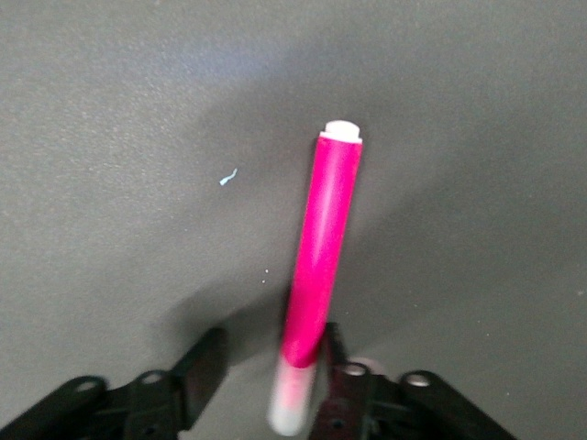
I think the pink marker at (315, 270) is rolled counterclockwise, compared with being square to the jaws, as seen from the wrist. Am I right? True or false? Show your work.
Ends: lower (285, 435); upper (342, 120)
Axis, upper to lower (right, down, forward): (-0.15, 0.95, 0.27)
Fingers: (0.01, -0.08, 1.00)
Result: false
